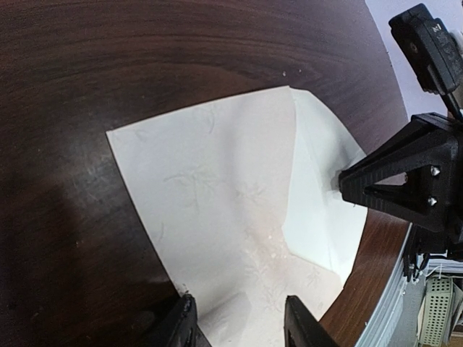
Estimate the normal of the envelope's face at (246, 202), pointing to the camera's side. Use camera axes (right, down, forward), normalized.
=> [0.57, -0.10, -0.81]
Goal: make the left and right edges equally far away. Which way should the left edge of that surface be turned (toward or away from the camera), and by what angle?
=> turn it 39 deg away from the camera
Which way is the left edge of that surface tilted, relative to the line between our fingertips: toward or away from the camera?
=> toward the camera
